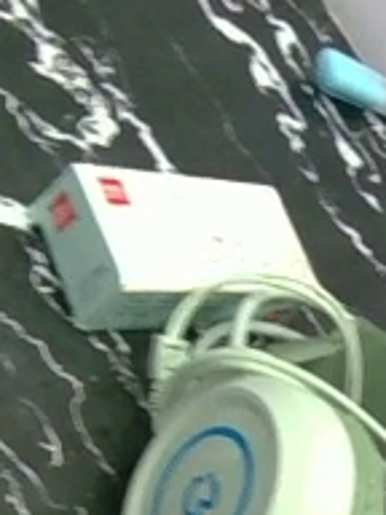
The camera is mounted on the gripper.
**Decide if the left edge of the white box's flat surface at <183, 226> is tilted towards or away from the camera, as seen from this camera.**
towards

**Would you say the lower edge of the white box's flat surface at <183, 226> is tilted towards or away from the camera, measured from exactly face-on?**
towards

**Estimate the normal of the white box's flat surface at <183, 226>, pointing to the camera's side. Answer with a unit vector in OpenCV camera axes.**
(0.59, -0.51, -0.63)

